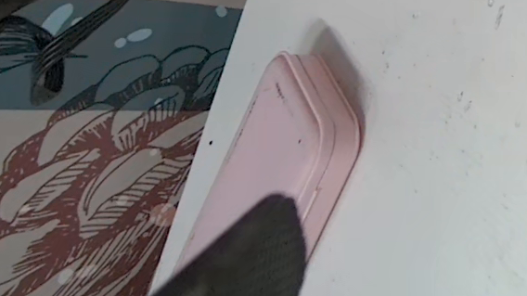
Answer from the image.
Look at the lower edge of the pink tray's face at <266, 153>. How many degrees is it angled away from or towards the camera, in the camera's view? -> 3 degrees towards
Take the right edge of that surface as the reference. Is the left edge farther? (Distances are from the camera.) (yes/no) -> yes
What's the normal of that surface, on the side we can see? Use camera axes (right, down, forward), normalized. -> (-0.89, -0.03, -0.45)
